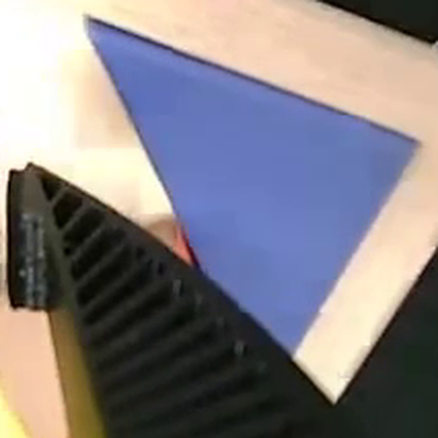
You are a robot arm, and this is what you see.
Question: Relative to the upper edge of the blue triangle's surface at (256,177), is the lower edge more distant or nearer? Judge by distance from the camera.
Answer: more distant

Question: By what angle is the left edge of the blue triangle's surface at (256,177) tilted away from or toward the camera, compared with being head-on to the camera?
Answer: 5° toward the camera

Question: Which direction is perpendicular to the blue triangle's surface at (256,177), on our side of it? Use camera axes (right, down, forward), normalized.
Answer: x=0.03, y=0.53, z=-0.85

